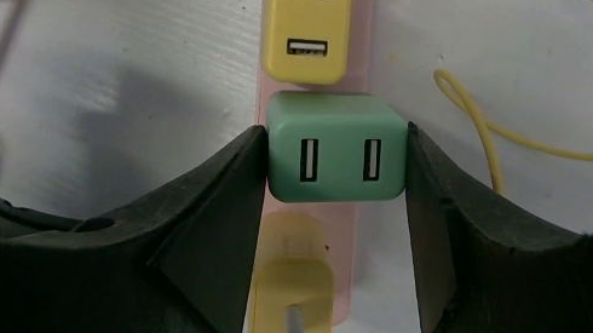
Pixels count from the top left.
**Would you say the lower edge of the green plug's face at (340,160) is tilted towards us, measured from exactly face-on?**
no

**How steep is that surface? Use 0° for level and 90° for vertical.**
10°

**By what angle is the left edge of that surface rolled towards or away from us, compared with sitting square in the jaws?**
towards by 8°

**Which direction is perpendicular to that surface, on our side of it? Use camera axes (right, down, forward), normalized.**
(0.01, 0.26, -0.97)

